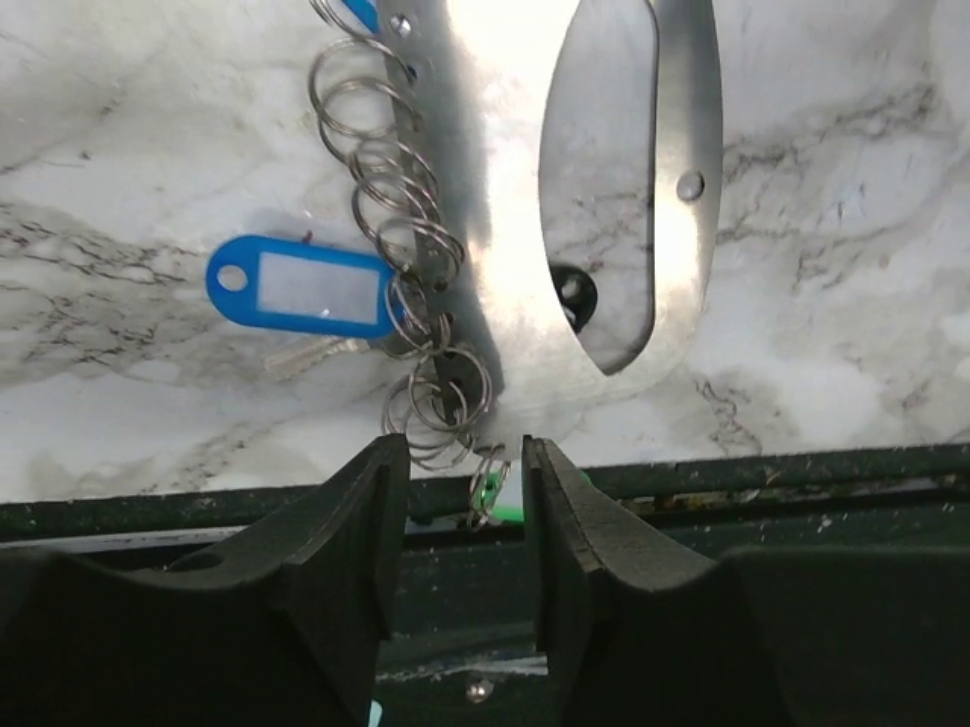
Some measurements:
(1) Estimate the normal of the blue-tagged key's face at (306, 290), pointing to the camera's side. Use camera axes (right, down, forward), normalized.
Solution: (0.49, -0.01, -0.87)
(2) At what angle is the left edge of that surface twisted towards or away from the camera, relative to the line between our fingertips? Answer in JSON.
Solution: {"direction": "towards", "degrees": 30}
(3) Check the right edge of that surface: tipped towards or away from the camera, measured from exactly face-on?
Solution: Away
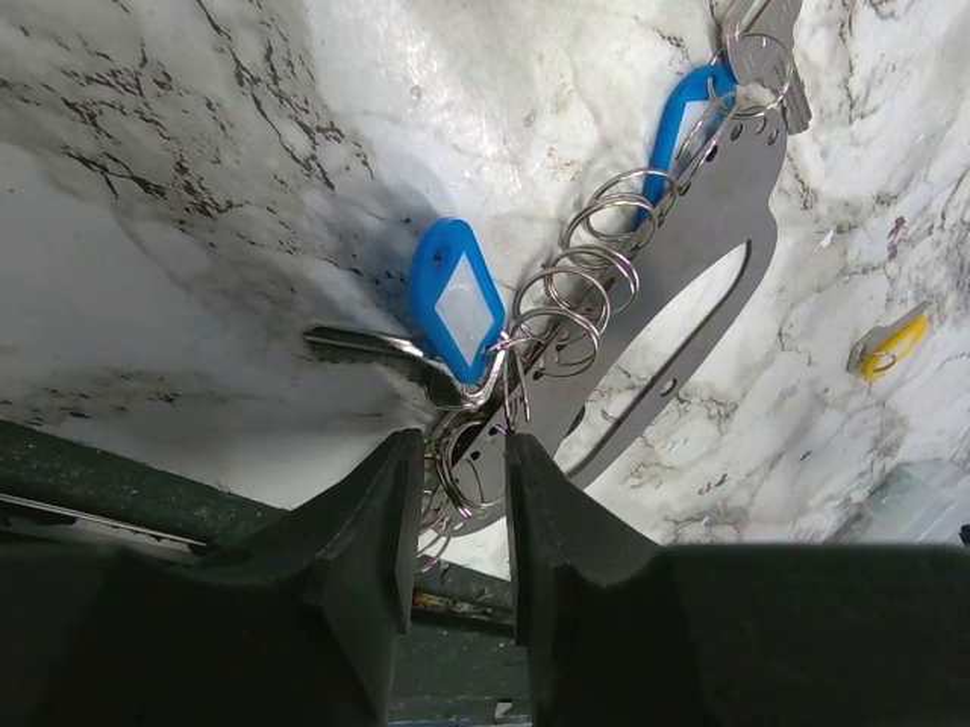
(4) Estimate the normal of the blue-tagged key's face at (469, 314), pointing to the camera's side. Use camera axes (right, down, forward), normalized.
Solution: (0.83, 0.37, -0.42)
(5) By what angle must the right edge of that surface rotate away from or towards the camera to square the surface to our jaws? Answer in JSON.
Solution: {"turn": "towards", "degrees": 56}
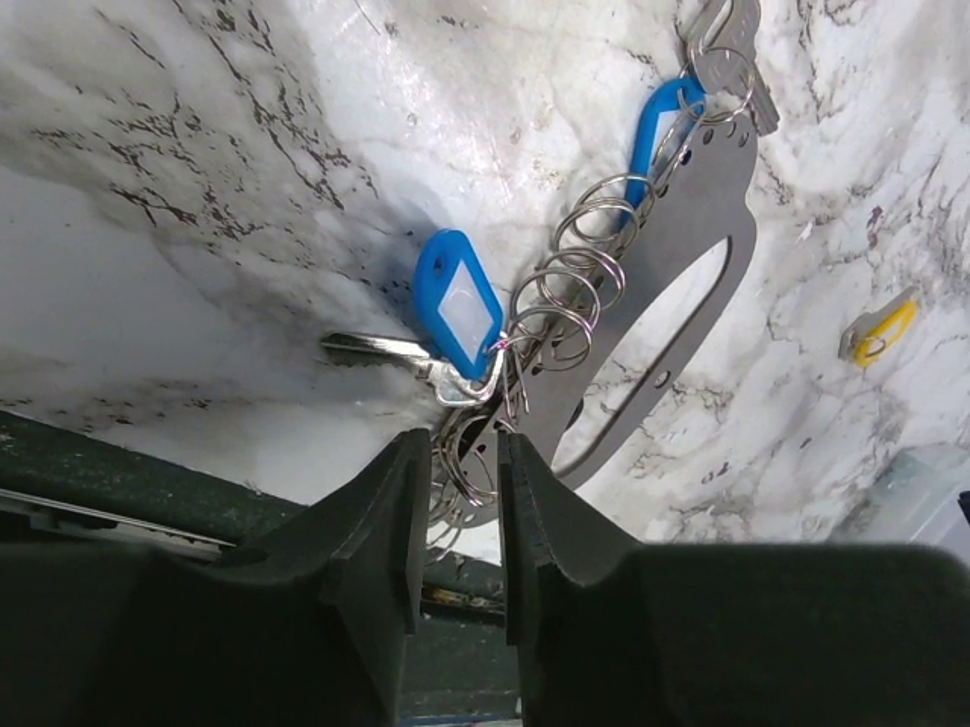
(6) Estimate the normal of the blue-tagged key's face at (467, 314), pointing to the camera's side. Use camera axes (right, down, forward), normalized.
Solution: (0.82, 0.30, -0.49)
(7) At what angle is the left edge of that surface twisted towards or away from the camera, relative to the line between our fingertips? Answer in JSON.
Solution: {"direction": "towards", "degrees": 55}
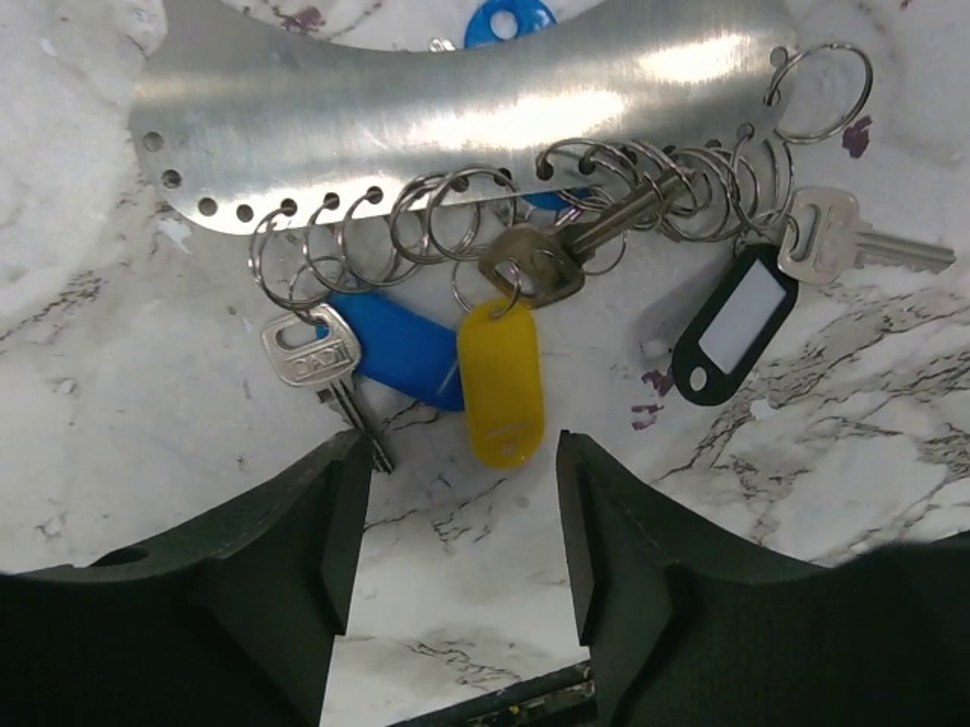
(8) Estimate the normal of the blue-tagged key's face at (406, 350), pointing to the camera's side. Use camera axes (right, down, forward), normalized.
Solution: (0.05, 0.32, -0.95)
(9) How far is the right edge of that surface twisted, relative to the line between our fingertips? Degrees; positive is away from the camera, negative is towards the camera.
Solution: 3
